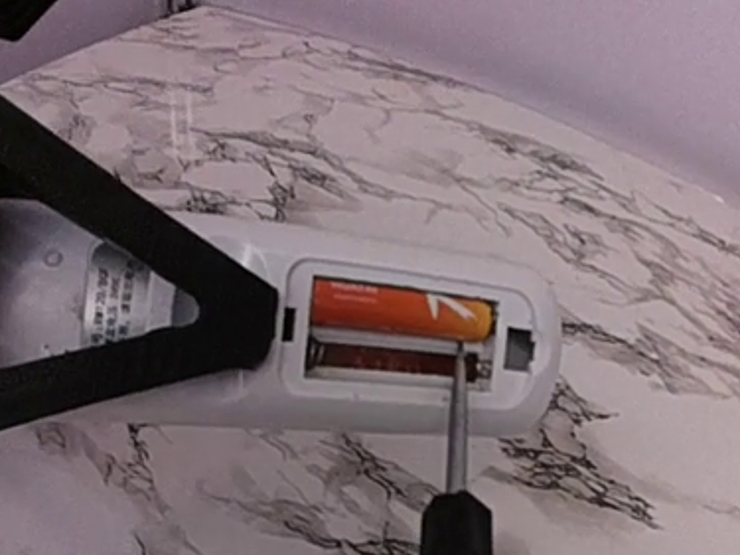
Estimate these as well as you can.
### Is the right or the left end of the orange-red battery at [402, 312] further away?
right

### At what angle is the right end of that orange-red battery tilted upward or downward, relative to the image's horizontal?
down by 7°

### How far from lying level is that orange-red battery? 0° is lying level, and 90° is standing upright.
11°

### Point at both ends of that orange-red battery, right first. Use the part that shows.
[493, 324] and [311, 301]

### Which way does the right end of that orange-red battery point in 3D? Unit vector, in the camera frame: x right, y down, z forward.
(0.94, 0.13, 0.33)

